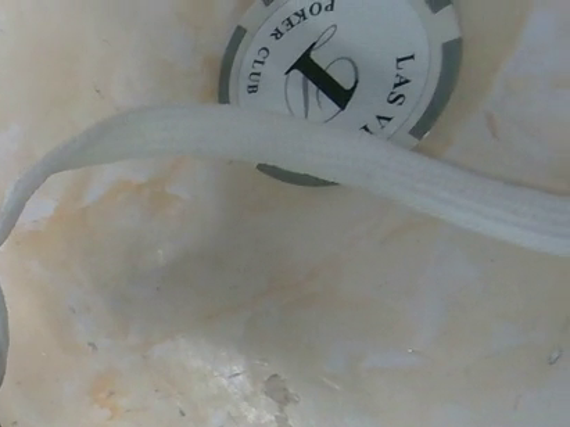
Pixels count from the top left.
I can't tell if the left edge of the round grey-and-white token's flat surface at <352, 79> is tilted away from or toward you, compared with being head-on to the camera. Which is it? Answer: away
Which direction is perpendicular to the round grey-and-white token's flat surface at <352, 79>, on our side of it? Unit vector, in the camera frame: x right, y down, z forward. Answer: (-0.28, 0.20, -0.94)
